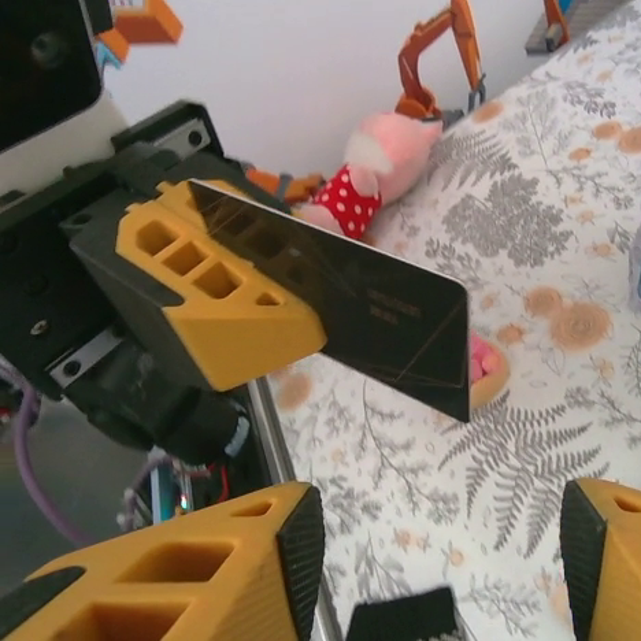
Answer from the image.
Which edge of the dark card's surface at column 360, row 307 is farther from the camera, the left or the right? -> The left edge.
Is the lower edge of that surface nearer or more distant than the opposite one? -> More distant.
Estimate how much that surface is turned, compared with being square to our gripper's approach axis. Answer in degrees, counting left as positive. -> 33
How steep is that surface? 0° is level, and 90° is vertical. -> 74 degrees.
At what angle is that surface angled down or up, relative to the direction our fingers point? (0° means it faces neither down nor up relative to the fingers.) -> Down by 18 degrees.
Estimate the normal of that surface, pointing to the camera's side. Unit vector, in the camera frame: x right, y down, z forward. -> [-0.64, 0.61, -0.47]
